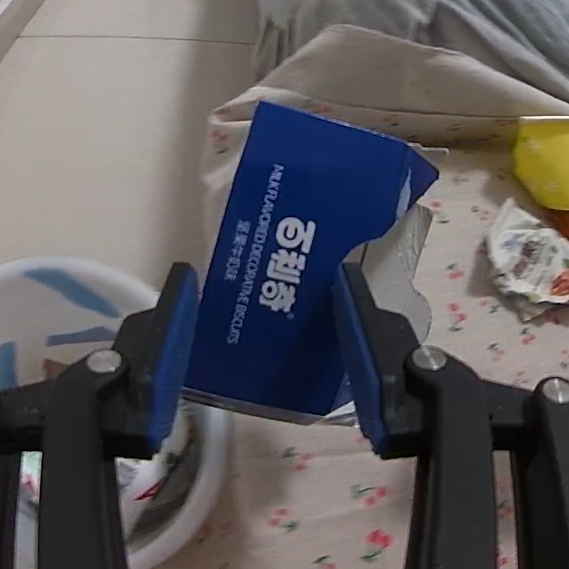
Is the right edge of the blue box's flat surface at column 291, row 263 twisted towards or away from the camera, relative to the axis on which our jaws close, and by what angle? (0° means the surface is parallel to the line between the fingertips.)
1° away from the camera
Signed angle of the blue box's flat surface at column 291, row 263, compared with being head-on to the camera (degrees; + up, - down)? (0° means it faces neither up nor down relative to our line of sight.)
-10
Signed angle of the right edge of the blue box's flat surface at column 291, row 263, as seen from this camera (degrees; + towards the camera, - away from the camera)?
-5
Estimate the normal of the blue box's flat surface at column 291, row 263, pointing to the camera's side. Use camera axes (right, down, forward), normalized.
(0.07, 0.22, -0.97)
